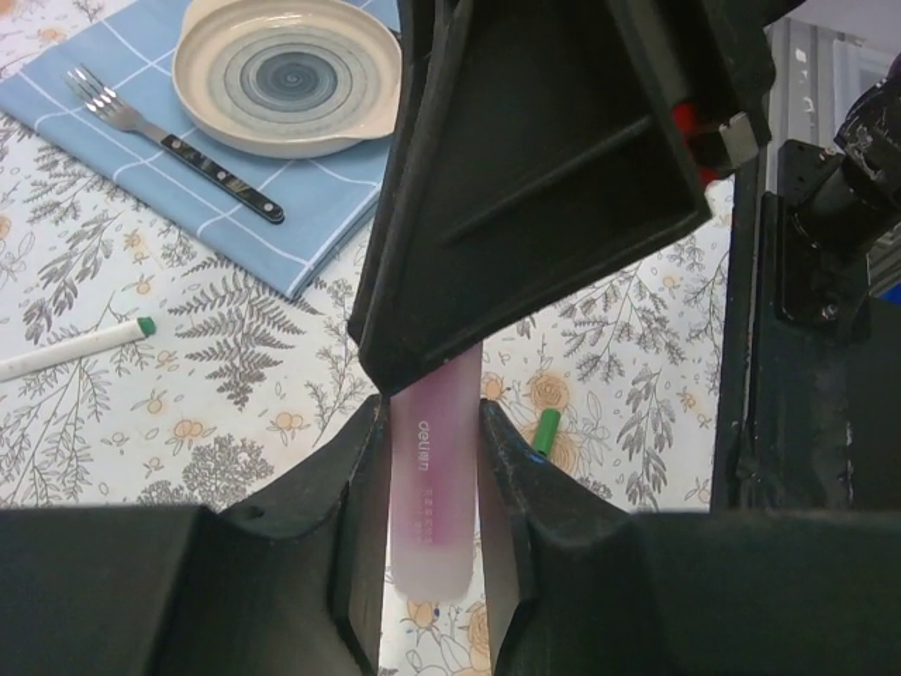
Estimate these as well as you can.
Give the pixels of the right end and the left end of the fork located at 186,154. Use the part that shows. 285,217 and 64,78
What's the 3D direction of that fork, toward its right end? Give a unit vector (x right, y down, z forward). x=0.83, y=0.53, z=-0.19
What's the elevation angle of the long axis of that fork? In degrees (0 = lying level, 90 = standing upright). 2 degrees
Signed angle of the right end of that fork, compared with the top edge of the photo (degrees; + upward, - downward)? -32
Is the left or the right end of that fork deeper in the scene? Left
